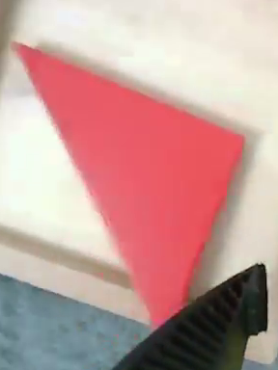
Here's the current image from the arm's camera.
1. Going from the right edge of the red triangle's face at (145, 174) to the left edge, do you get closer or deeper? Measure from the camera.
deeper
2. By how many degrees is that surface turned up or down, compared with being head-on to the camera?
down by 7°
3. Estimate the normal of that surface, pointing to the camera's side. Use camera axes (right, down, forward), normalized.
[-0.24, 0.15, -0.96]
